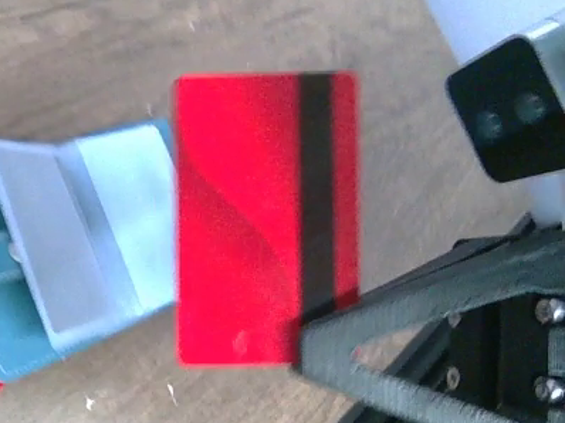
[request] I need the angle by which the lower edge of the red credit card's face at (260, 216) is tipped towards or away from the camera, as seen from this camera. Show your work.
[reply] Normal (right, down, forward): [0.27, -0.09, -0.96]
Result: Towards the camera by 5°.
